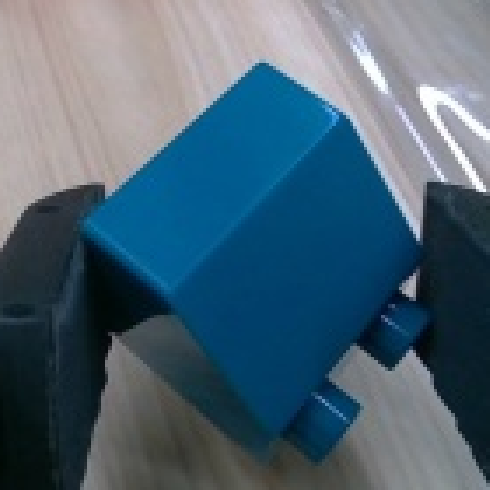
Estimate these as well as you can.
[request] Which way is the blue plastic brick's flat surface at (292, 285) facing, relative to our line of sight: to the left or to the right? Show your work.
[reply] Normal (right, down, forward): x=0.55, y=0.16, z=-0.82
Result: Right.
